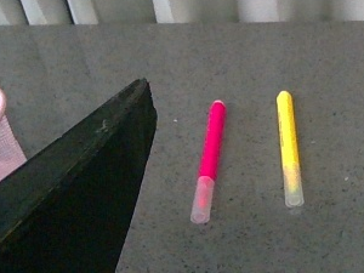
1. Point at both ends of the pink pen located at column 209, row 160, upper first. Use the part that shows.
column 219, row 101 and column 199, row 223
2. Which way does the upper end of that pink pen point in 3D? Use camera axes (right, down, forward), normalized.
x=0.15, y=-0.75, z=0.65
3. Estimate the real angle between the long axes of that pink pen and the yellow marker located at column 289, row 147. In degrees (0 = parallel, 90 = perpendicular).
4 degrees.
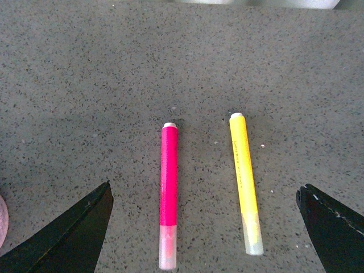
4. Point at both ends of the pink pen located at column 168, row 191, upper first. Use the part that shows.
column 170, row 123 and column 167, row 269
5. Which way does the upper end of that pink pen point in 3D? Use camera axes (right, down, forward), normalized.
x=0.01, y=-0.97, z=0.26
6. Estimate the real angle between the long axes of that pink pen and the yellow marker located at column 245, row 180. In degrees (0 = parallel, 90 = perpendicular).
4 degrees.
